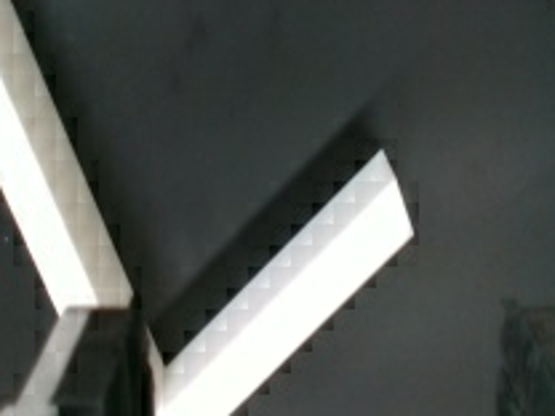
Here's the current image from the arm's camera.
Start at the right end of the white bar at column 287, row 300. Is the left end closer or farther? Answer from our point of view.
Farther.
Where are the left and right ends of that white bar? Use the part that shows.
column 163, row 412 and column 402, row 198
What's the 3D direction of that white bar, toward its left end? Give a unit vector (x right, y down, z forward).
[-0.87, 0.45, 0.19]
